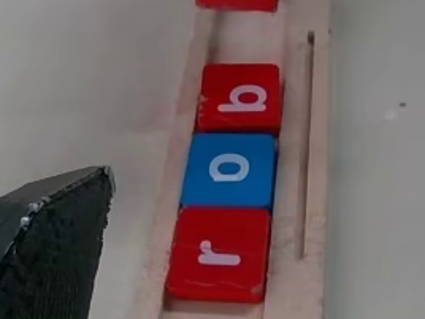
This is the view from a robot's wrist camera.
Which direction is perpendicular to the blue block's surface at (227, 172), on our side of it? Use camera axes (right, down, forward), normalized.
x=-0.14, y=-0.58, z=-0.81
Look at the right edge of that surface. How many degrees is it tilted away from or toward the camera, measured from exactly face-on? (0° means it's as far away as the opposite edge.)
toward the camera by 8°
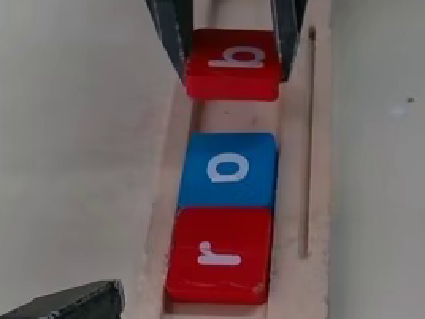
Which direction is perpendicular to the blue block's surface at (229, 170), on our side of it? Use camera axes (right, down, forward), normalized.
x=-0.16, y=-0.60, z=-0.78
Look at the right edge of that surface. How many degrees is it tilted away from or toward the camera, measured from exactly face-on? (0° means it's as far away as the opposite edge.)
toward the camera by 10°
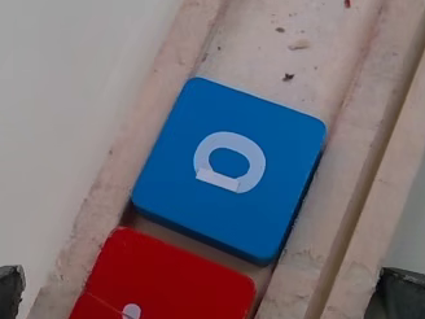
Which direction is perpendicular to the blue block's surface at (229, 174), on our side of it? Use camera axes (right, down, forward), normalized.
x=-0.02, y=-0.42, z=-0.91
